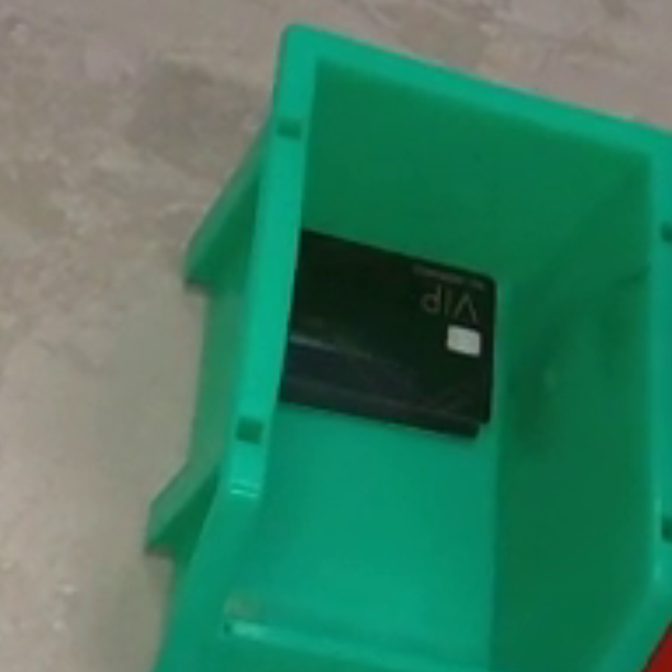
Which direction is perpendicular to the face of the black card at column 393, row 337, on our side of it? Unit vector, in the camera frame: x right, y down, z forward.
[0.40, -0.43, -0.81]
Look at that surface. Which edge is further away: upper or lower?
Upper
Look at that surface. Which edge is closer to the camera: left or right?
Left
